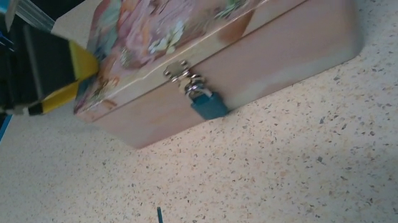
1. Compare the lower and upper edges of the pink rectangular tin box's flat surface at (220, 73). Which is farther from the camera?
The lower edge.
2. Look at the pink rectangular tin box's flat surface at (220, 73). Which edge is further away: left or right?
The right edge.
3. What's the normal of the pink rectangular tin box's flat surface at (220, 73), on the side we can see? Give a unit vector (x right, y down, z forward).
(0.08, 0.79, -0.61)
